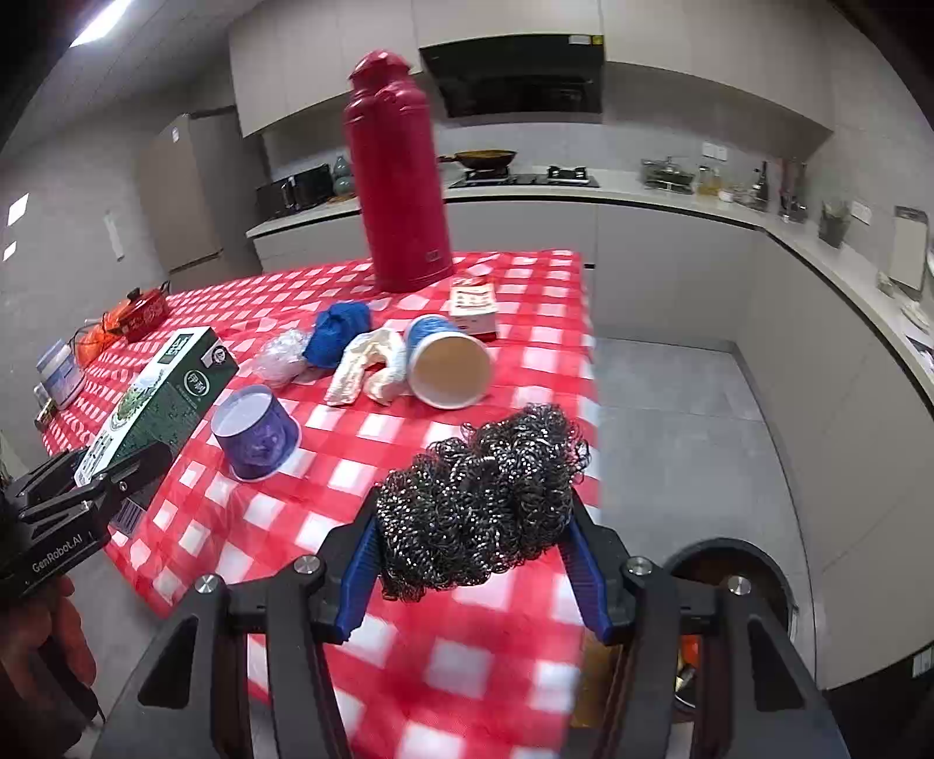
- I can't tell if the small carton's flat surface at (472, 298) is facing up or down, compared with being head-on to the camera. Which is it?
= up
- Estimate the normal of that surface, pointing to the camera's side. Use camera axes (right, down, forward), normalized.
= x=-0.08, y=-0.79, z=-0.61
